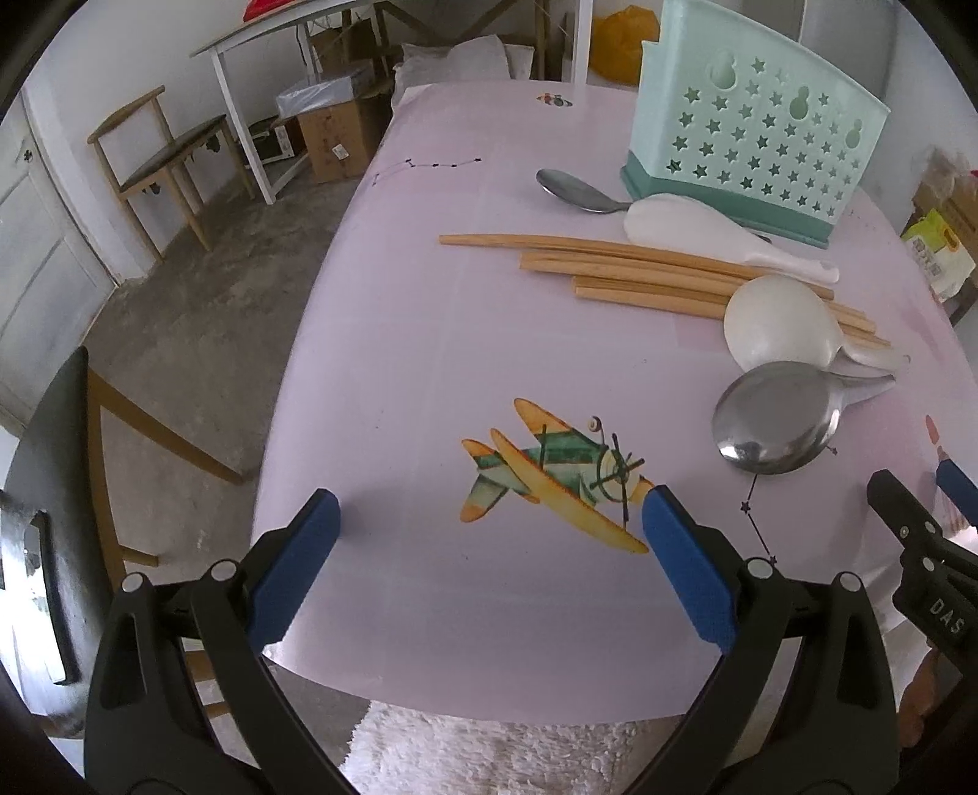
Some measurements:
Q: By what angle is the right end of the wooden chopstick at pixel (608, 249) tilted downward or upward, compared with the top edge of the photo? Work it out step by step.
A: Ends: right (773, 279); left (439, 239)
Result: 7° down
